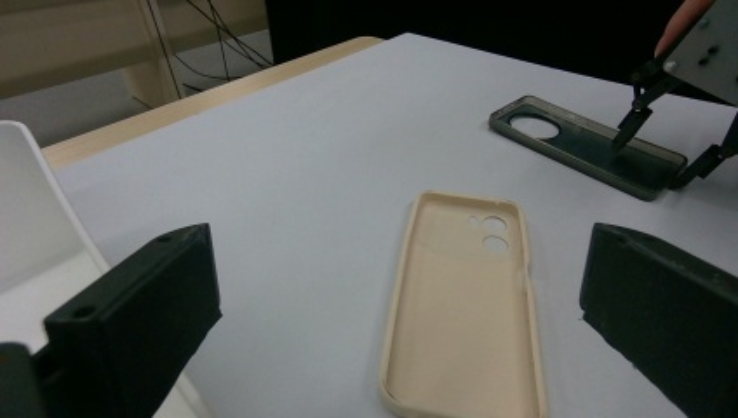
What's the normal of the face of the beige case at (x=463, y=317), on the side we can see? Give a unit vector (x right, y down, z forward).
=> [0.02, -0.76, -0.65]
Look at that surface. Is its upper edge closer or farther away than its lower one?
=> Farther away.
